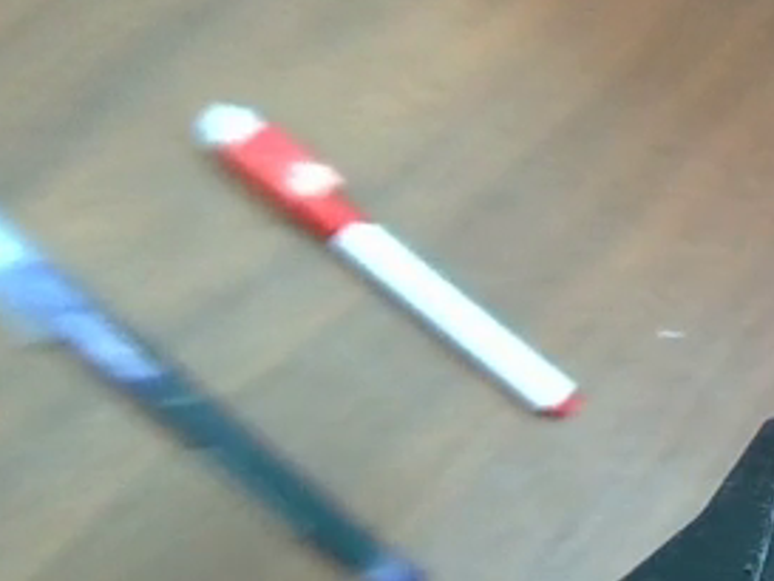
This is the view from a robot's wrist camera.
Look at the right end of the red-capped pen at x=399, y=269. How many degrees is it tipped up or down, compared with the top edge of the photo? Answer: down by 39 degrees
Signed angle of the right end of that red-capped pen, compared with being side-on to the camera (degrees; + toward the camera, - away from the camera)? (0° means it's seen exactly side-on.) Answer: 2
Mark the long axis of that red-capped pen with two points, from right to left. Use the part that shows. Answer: x=573, y=410 and x=204, y=109
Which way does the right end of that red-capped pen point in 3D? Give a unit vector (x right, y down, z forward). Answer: [0.75, 0.66, -0.03]
